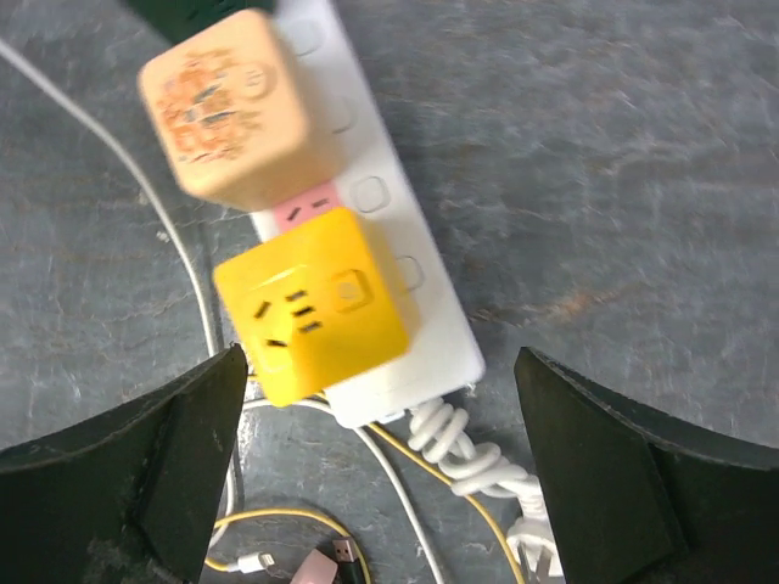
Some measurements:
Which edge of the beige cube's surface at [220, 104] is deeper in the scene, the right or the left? the left edge
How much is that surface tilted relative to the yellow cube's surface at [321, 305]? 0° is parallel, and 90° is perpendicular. 1°
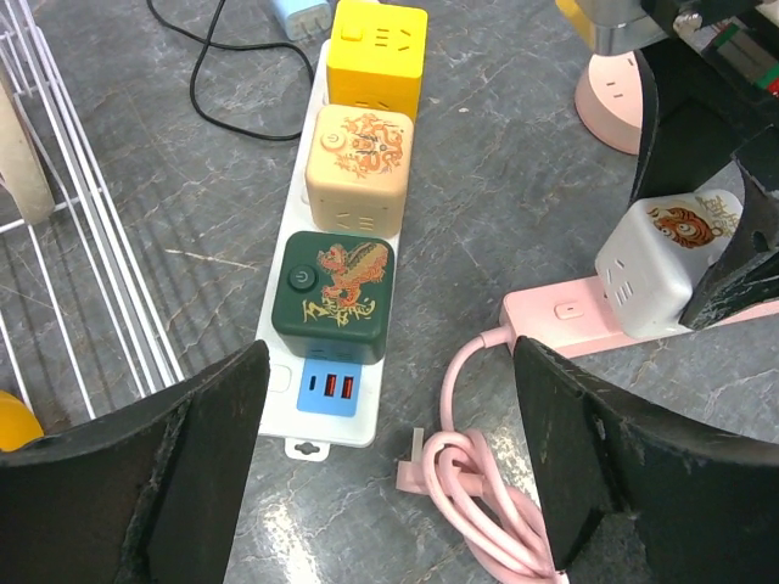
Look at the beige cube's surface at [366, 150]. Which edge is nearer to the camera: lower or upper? the lower edge
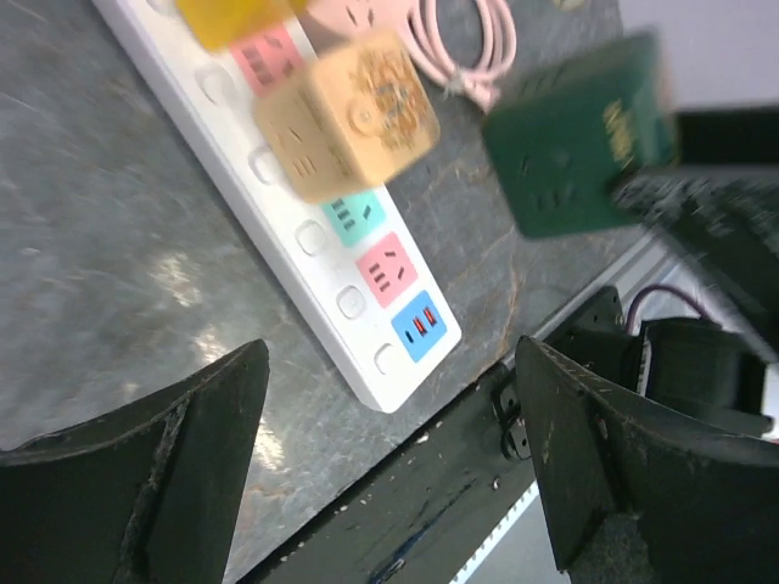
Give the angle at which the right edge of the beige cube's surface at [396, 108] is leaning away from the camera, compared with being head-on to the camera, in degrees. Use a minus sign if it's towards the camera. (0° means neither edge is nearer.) 40
